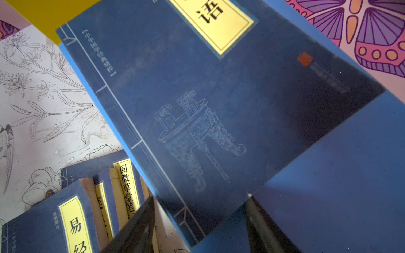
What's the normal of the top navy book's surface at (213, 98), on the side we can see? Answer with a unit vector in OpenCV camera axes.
x=-0.10, y=-0.16, z=-0.98
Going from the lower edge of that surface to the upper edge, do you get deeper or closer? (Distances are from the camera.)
deeper
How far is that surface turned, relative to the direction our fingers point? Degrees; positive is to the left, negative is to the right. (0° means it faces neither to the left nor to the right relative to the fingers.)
9
